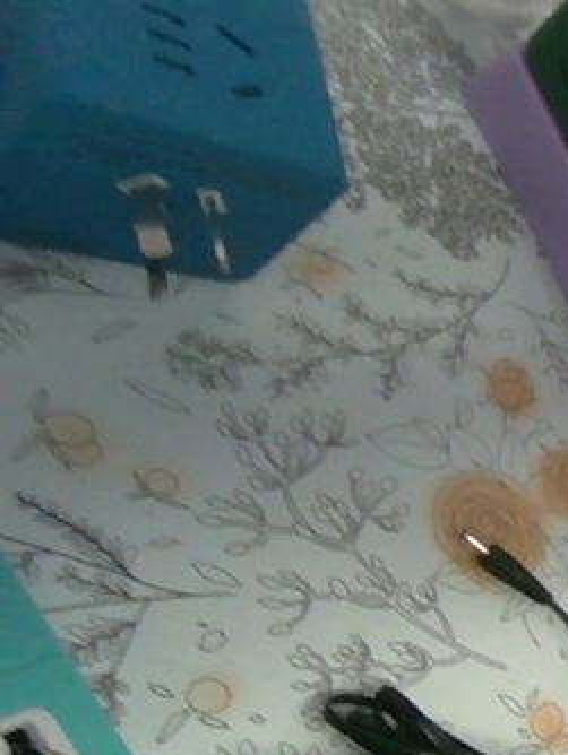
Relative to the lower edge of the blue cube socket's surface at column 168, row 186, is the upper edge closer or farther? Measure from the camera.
closer
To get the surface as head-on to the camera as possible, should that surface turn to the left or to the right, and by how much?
turn it 6 degrees left
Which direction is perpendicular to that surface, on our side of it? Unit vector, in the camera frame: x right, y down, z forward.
(0.12, 0.89, -0.43)
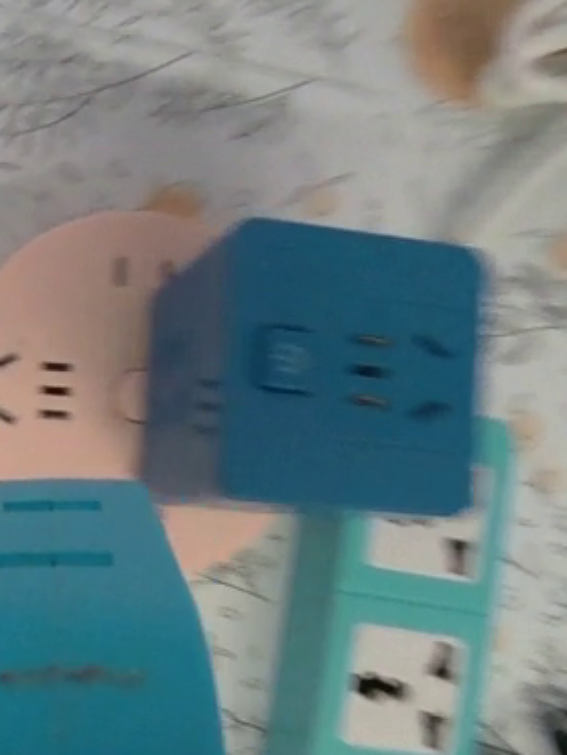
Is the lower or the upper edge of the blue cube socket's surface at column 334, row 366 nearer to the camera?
lower
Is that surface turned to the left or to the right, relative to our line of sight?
right
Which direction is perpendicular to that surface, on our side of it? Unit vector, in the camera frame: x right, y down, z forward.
(0.42, -0.12, -0.90)
